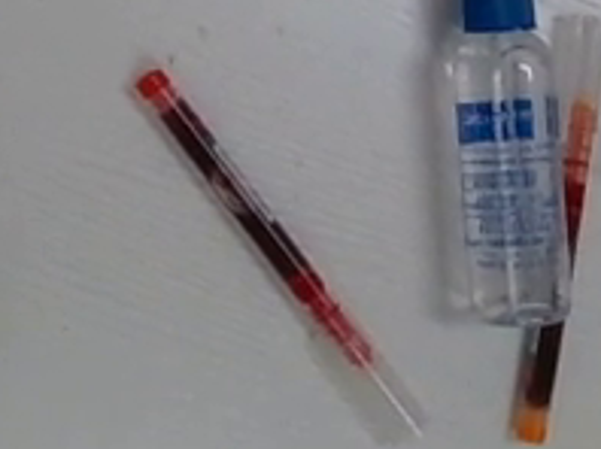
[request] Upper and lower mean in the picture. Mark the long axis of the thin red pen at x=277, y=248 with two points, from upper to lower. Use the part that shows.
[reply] x=142, y=73 and x=419, y=431
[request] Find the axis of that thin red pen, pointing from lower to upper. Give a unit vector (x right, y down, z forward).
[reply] [-0.58, -0.75, -0.32]
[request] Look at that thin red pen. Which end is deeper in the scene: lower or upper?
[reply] lower
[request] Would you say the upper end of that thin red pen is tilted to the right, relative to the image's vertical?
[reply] no
